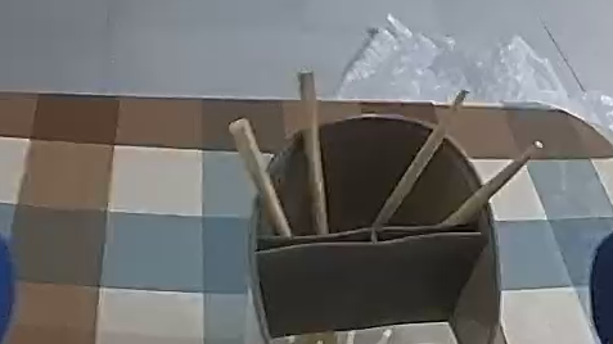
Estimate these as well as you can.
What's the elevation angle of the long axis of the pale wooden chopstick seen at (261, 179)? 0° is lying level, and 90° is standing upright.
66 deg
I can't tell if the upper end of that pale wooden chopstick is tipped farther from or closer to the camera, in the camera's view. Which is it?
closer to the camera
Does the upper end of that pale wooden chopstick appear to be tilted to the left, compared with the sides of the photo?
yep
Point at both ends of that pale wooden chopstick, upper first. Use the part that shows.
(235, 120) and (286, 238)
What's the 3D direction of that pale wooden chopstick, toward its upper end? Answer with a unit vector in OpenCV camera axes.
[-0.26, -0.69, -0.68]
